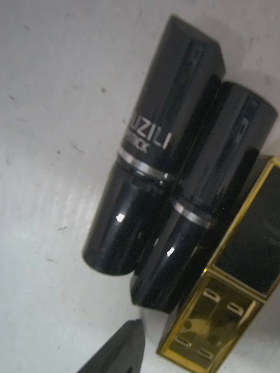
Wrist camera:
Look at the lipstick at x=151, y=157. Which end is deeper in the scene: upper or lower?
Lower
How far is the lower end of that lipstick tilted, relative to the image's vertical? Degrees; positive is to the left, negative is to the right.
22
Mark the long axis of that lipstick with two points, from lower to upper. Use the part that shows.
x=104, y=273 and x=202, y=31
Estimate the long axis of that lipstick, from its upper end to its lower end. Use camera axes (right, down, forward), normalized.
[-0.38, 0.88, 0.28]
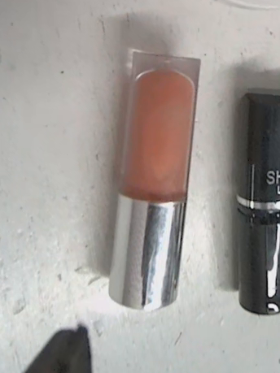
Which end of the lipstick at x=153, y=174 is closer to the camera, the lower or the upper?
Upper
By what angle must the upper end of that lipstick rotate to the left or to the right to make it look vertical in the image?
Turn it 5° left
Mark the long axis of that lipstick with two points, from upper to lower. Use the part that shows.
x=164, y=54 and x=141, y=309
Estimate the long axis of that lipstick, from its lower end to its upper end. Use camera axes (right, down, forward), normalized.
[0.09, -0.98, -0.19]
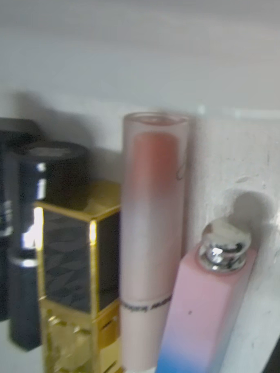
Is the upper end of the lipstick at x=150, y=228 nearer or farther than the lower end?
Nearer
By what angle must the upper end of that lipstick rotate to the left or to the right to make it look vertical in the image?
Turn it 3° left
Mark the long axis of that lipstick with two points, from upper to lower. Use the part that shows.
x=158, y=112 and x=142, y=371
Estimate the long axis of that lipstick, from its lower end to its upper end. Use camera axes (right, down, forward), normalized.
[0.01, -0.92, -0.39]
